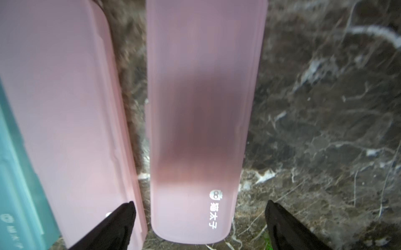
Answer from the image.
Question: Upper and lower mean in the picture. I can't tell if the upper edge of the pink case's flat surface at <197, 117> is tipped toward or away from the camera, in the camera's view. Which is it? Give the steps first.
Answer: Normal (right, down, forward): [-0.01, 0.24, -0.97]
Result: Toward.

